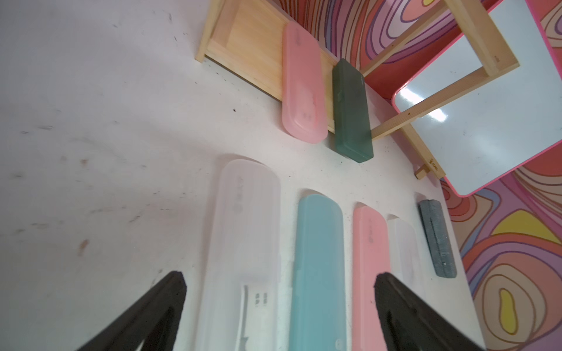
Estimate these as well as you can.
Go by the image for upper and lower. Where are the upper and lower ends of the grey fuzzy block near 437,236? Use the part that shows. 427,199 and 447,278
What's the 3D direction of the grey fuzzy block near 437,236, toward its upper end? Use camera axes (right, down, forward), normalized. [-0.02, -0.95, 0.33]
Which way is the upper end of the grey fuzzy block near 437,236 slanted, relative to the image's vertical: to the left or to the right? left
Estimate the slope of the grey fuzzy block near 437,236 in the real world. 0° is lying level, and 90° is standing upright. 2°
